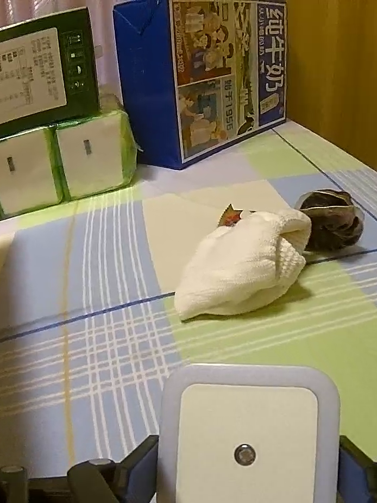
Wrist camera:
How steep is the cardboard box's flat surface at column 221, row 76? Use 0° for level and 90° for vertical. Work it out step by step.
Normal (right, down, forward): (0.77, 0.26, -0.59)
Up: (-0.10, -0.84, -0.53)
Result: 89°
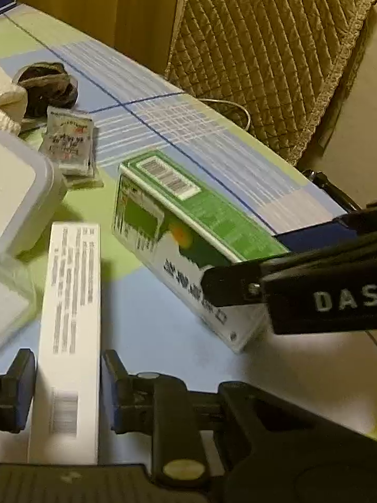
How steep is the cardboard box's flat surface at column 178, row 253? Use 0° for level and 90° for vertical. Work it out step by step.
Normal (right, down, forward): (-0.65, 0.43, -0.63)
Up: (0.24, -0.64, -0.73)
Result: 88°
